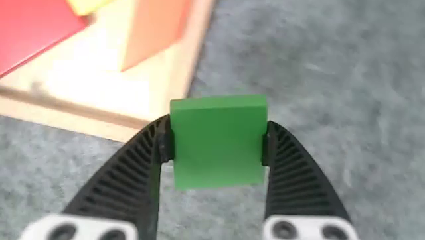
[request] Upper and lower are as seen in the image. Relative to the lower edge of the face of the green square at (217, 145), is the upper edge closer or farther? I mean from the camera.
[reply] closer
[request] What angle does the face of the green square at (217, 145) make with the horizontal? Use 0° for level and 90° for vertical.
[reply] 8 degrees
